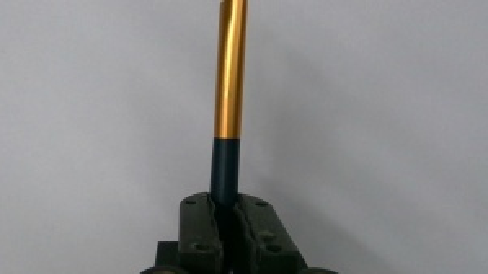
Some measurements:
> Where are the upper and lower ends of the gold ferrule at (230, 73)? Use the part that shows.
(235, 0) and (226, 138)
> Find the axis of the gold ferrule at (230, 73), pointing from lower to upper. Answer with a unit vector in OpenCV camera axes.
x=0.07, y=-0.99, z=-0.08
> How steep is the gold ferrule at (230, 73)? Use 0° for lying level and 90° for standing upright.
21 deg
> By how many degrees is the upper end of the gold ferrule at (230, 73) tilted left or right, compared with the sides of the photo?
Right by 4 deg
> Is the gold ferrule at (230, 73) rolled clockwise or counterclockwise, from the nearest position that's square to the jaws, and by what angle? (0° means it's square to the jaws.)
Clockwise by 2 deg
